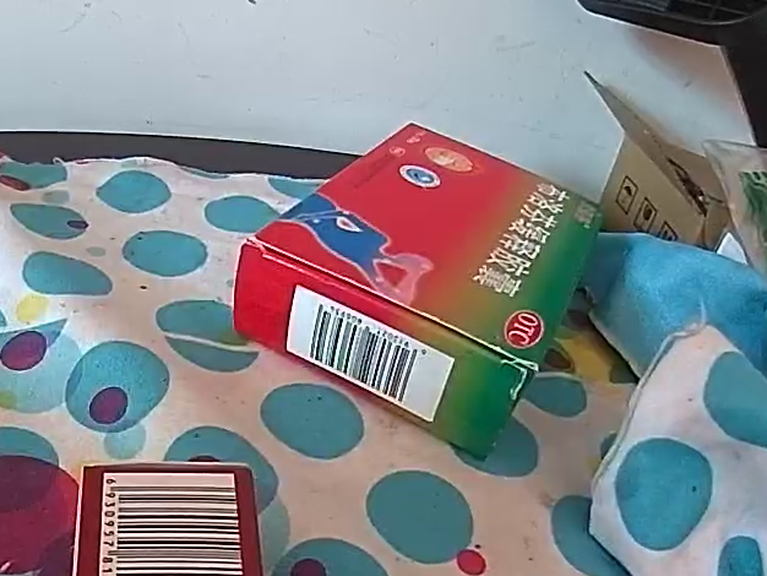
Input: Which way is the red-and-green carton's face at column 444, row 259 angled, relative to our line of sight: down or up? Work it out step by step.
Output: Normal (right, down, forward): (0.26, -0.79, -0.56)
Result: up
